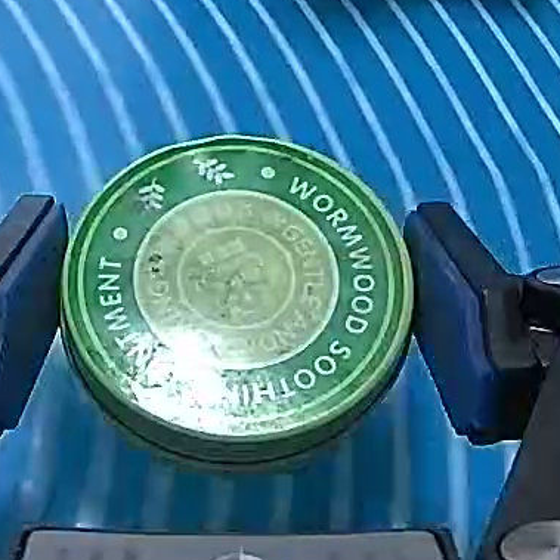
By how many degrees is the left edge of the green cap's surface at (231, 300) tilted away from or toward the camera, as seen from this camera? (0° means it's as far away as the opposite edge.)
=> 0 deg
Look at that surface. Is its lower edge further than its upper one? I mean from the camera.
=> no
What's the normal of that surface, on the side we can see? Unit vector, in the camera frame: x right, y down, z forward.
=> x=0.04, y=-0.44, z=-0.90
